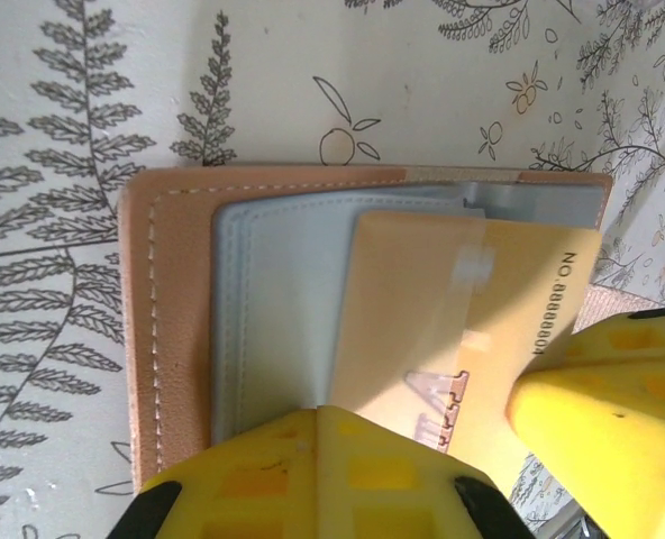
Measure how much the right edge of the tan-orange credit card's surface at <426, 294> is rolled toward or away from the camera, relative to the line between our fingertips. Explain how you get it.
Normal (right, down, forward): [0.15, 0.35, -0.93]
Line between the fingertips: [1.00, -0.02, 0.04]
Result: 6° away from the camera

